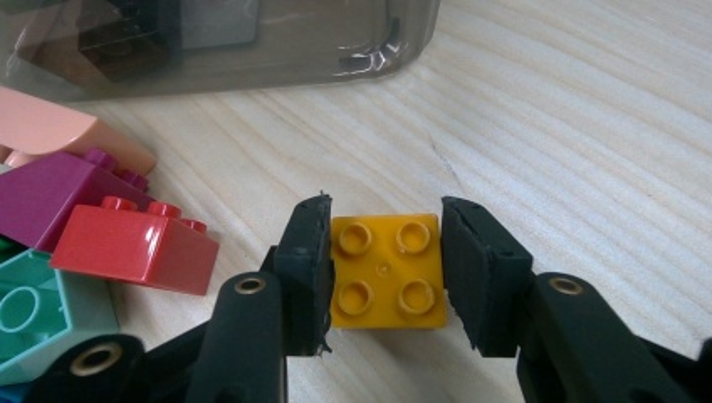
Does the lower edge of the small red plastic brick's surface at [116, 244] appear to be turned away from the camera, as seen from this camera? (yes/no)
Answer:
No
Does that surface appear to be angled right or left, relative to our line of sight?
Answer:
Left
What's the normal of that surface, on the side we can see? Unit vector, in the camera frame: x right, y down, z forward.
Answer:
[-0.11, -0.40, -0.91]
